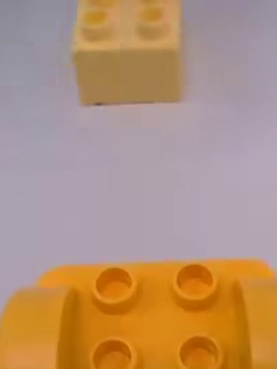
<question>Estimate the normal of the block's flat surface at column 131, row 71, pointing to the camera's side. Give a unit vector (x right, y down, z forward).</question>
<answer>[-0.03, 0.65, -0.76]</answer>
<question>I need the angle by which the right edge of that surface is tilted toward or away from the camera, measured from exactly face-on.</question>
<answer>3° toward</answer>
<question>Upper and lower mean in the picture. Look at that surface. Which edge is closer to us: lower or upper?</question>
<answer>upper</answer>
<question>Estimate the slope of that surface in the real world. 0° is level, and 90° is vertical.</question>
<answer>83°</answer>
